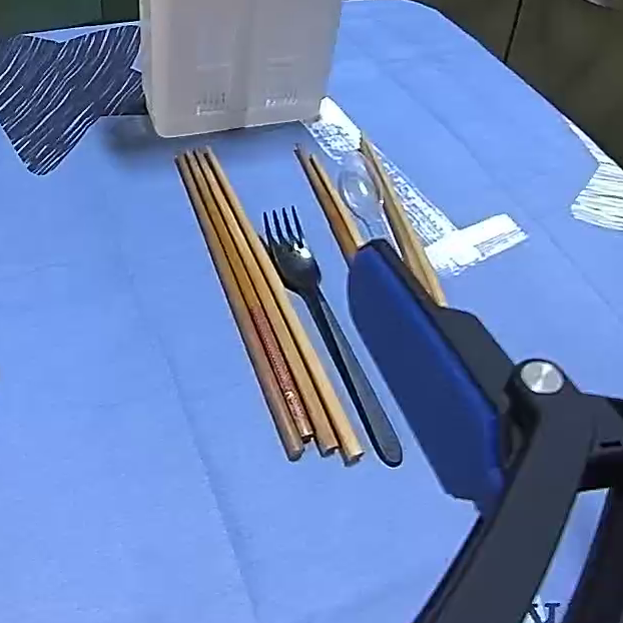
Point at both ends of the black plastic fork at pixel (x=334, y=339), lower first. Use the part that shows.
(x=397, y=465) and (x=267, y=213)

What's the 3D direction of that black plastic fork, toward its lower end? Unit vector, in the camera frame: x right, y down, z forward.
x=0.41, y=0.78, z=-0.47

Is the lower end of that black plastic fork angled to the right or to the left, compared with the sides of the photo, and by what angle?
right by 27°

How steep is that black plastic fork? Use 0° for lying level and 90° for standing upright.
1°

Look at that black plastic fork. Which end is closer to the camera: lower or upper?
lower

